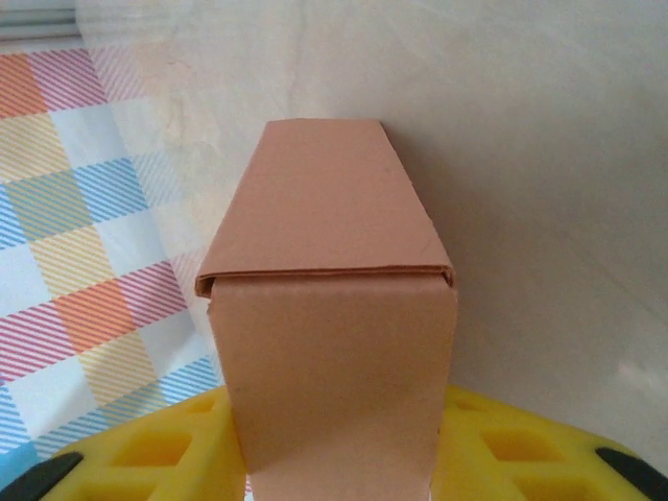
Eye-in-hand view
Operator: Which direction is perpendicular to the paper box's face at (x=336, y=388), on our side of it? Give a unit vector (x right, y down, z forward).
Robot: (-0.01, 0.48, -0.88)
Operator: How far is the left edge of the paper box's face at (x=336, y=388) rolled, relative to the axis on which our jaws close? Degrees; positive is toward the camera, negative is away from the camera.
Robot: -1
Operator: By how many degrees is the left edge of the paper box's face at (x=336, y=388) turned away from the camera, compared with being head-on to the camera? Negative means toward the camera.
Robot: 1
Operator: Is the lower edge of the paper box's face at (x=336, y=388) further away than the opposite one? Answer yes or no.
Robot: Yes
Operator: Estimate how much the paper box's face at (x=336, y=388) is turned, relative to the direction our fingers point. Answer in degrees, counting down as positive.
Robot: 3
